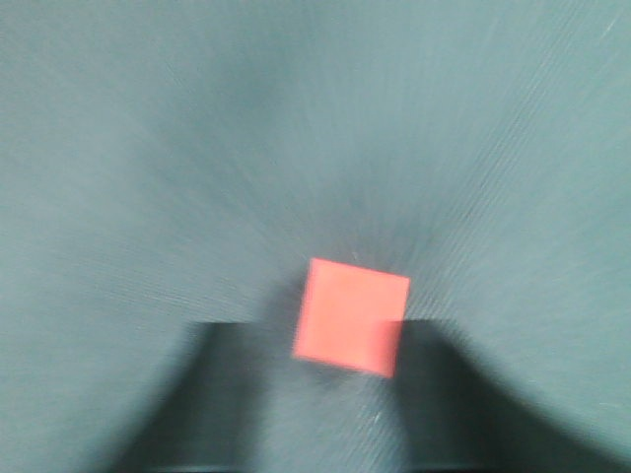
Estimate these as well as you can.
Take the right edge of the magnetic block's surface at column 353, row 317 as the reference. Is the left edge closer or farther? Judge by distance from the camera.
Closer.
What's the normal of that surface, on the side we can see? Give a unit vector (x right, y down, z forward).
x=0.09, y=0.00, z=-1.00
